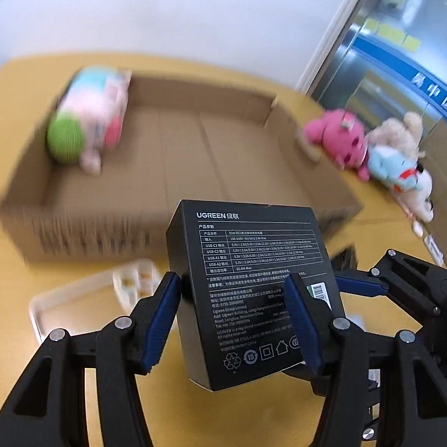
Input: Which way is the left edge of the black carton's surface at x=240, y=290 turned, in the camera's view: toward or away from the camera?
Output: Toward the camera.
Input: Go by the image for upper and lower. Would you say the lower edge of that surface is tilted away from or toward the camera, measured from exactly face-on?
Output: Toward the camera.
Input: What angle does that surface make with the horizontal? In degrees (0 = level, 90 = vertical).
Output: 12 degrees.
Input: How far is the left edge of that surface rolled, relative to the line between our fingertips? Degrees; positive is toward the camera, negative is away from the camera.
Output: 22
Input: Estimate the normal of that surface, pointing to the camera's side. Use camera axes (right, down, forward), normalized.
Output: (0.36, -0.40, -0.85)
